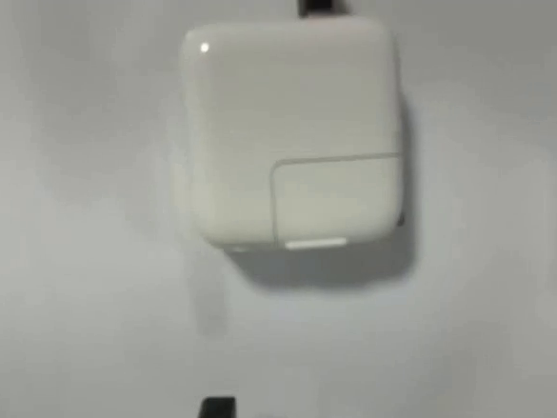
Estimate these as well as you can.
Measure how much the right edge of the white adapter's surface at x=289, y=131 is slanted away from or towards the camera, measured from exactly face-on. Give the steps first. Normal (right, down, forward): [0.08, 0.10, -0.99]
Result: Away by 6°.
